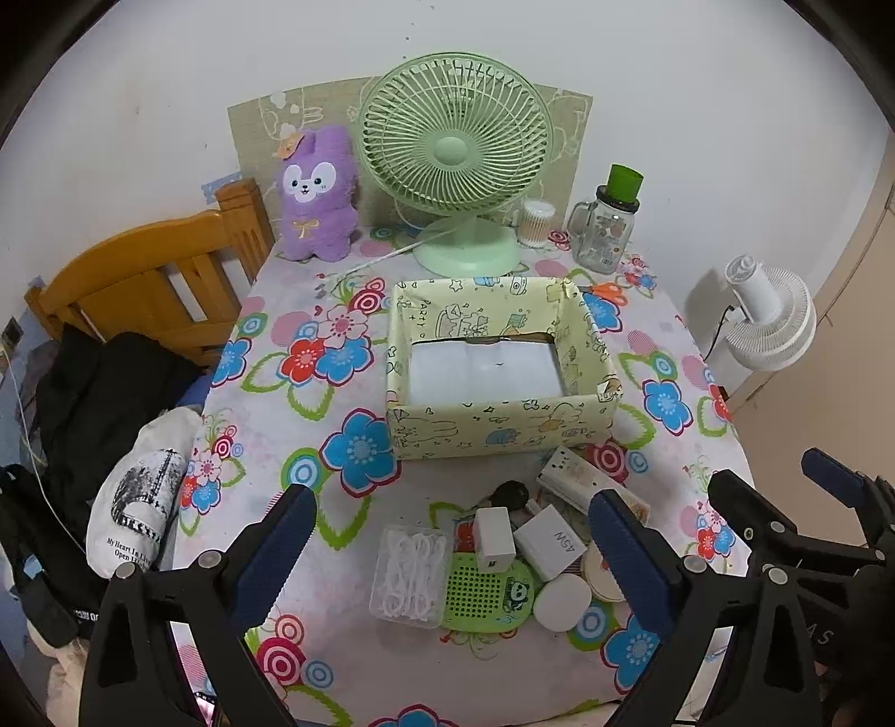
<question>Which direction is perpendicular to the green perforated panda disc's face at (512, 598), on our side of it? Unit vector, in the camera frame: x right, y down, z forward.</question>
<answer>x=0.02, y=-0.62, z=-0.79</answer>
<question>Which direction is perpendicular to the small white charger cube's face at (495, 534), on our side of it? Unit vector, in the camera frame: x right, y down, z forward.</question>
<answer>x=-0.01, y=-0.83, z=-0.56</answer>
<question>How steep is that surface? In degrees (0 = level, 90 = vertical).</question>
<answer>19°.</answer>
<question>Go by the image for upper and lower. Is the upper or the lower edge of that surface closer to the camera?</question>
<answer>Lower.</answer>
